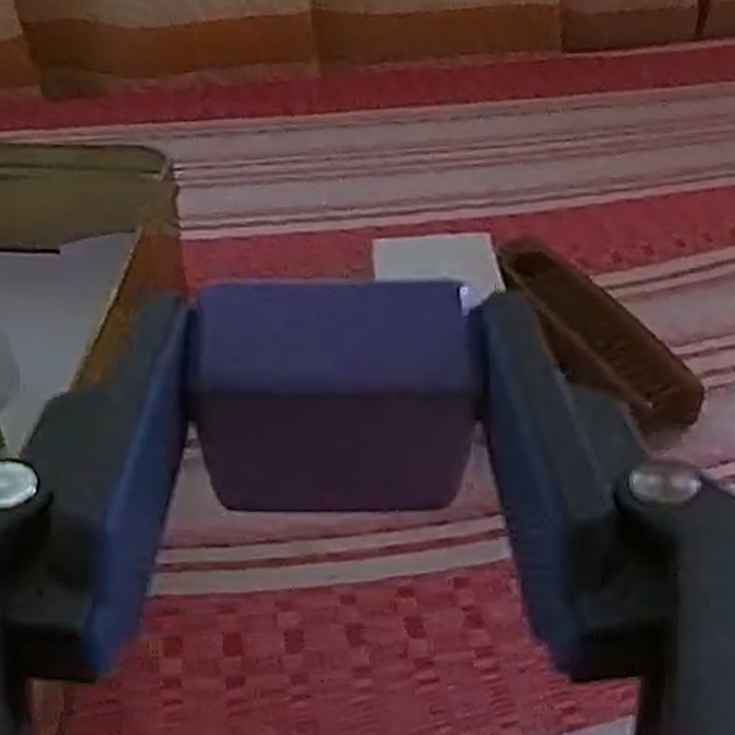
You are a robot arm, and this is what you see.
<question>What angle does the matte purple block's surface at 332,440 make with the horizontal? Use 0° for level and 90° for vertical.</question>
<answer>79°</answer>
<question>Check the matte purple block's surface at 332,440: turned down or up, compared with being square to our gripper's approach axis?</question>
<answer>Down</answer>
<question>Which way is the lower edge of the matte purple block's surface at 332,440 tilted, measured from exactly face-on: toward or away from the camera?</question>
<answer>Away from the camera</answer>
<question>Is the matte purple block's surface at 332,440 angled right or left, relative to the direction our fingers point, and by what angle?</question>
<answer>Left by 1°</answer>
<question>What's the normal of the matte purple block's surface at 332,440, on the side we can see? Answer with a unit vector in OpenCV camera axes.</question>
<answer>x=0.02, y=0.77, z=-0.63</answer>
